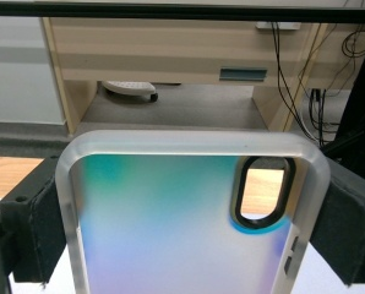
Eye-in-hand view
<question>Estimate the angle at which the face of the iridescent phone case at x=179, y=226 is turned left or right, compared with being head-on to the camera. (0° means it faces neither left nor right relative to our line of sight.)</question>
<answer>10° right</answer>
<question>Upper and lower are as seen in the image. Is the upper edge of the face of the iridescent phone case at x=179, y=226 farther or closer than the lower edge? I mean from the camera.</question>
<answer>closer</answer>
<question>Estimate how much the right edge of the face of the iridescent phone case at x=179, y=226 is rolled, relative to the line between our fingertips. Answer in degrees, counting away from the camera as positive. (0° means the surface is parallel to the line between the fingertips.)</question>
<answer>4</answer>
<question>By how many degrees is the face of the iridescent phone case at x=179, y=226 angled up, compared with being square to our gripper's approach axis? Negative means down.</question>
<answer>-7</answer>
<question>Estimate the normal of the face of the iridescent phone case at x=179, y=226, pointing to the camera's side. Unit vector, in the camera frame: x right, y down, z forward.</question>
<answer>[0.15, 0.41, -0.90]</answer>
